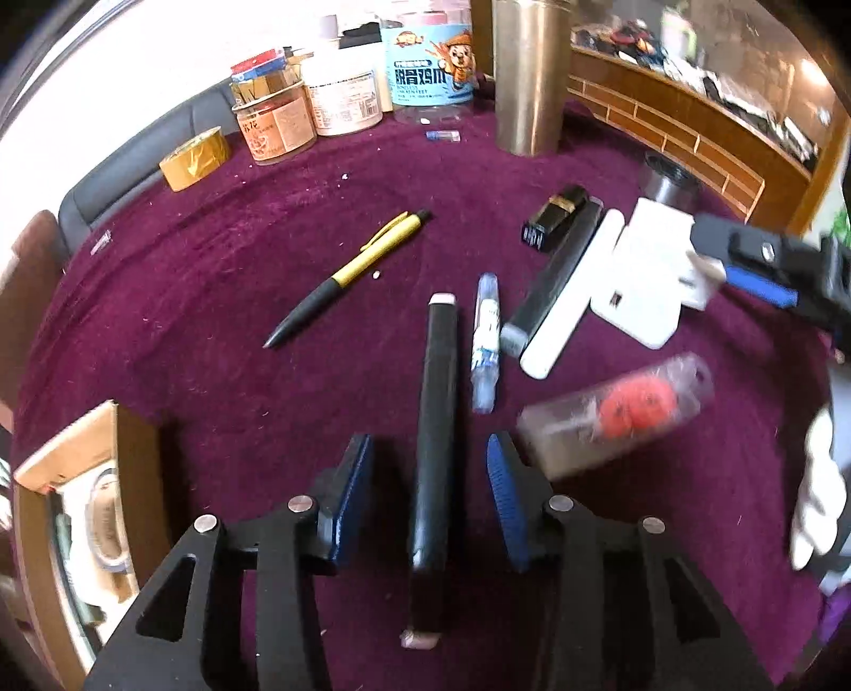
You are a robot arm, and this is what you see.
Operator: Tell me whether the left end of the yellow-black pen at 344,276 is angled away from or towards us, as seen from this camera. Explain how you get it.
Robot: Ends: left 267,350; right 426,208
Axis, right to left (right, down, forward): [-0.62, 0.70, -0.36]
Result: Towards
